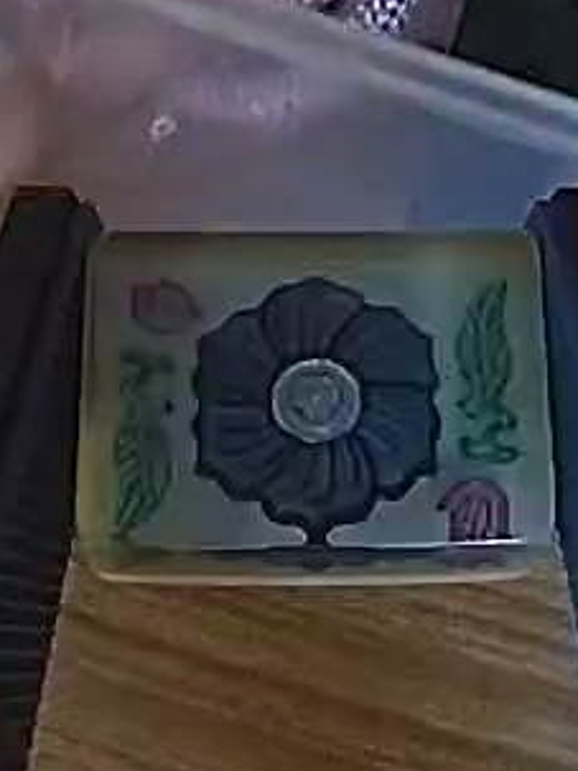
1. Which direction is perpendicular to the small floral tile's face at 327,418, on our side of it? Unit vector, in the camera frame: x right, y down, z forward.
(-0.11, -0.12, -0.99)
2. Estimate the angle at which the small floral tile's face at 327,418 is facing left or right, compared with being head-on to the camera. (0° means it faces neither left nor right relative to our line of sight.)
Left by 5 degrees.
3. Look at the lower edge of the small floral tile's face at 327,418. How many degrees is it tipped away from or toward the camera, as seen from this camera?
Toward by 5 degrees.
